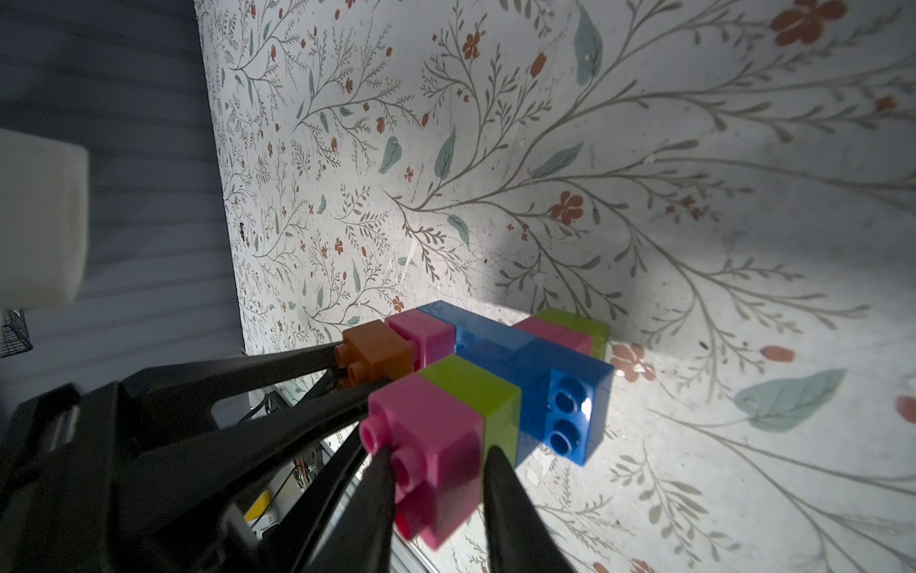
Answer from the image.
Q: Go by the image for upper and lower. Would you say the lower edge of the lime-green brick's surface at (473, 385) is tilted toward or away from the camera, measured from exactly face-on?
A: toward the camera
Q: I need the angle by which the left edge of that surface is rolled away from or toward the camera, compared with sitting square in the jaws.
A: 1 degree toward the camera
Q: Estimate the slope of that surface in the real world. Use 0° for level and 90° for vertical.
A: 89 degrees
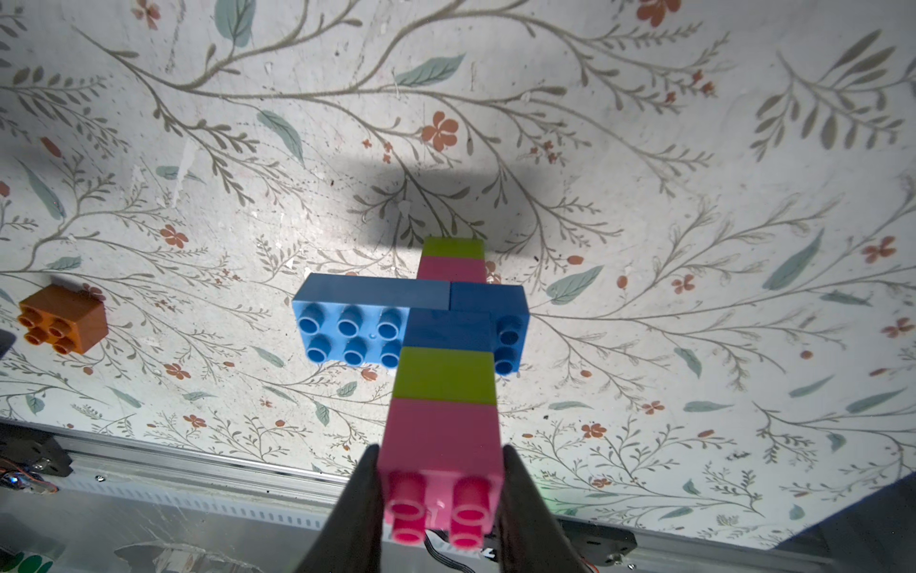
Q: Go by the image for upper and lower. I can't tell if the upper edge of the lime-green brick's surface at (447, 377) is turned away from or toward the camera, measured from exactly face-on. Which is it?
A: away from the camera
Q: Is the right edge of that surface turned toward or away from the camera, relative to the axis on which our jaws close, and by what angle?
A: 3 degrees away from the camera
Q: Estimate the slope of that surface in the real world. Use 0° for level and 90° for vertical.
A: 89 degrees
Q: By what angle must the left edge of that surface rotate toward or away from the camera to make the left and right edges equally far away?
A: turn it 5 degrees away from the camera
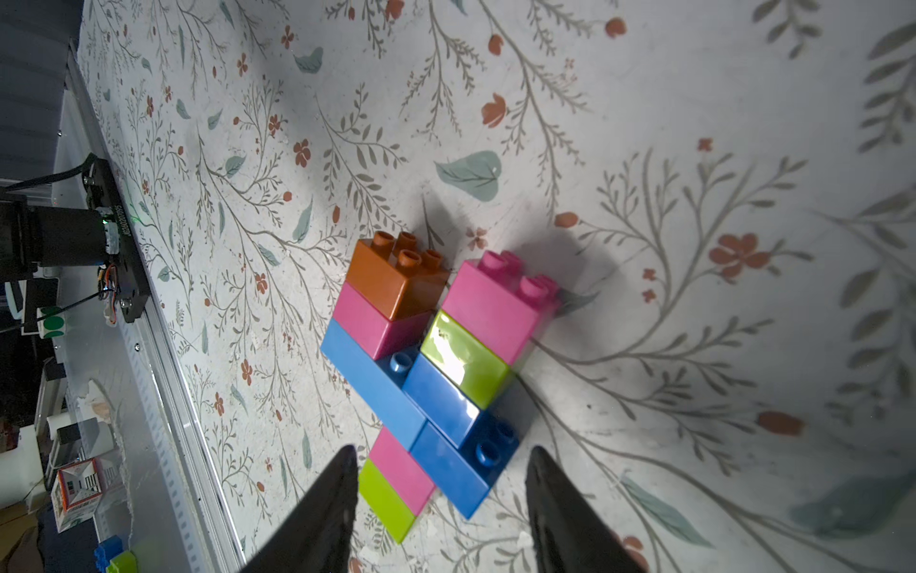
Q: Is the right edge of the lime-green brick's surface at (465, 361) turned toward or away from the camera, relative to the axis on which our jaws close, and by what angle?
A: 32 degrees toward the camera
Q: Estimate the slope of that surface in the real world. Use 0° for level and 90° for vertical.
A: 1 degree
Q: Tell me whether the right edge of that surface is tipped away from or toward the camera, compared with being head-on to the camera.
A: toward the camera
